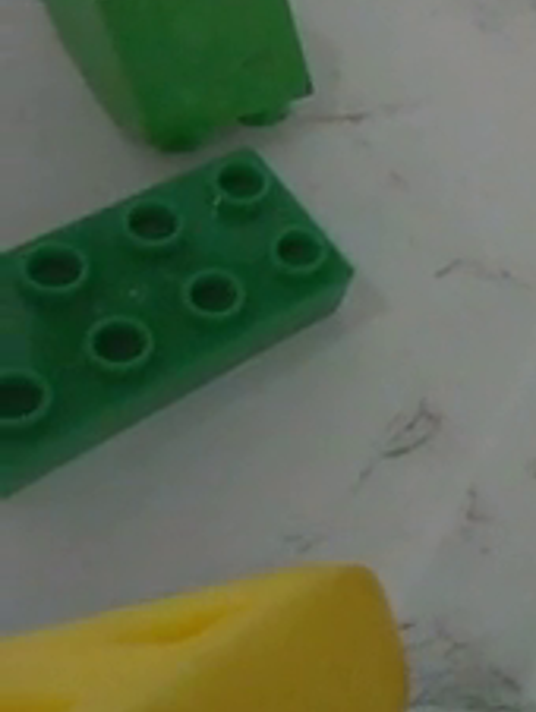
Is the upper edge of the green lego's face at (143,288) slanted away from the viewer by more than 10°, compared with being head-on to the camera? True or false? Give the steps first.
Normal (right, down, forward): (0.13, -0.34, -0.93)
Result: True.
